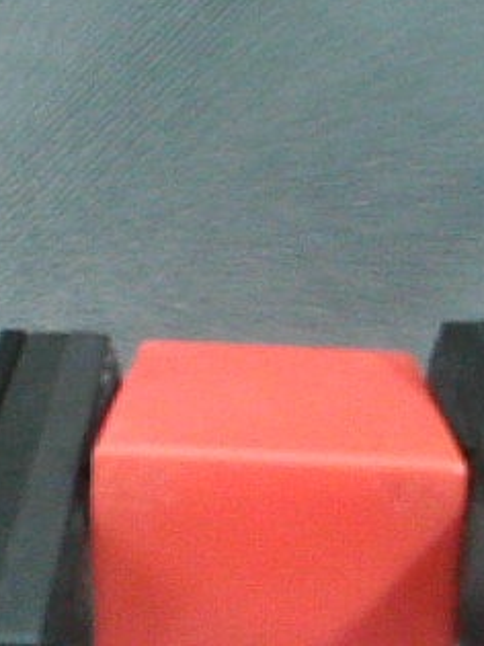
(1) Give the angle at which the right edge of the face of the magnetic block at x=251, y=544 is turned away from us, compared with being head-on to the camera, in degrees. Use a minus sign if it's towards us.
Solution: 0
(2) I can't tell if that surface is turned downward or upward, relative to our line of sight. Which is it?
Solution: Down
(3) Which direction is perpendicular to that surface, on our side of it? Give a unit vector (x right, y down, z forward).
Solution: [-0.01, 0.47, -0.89]
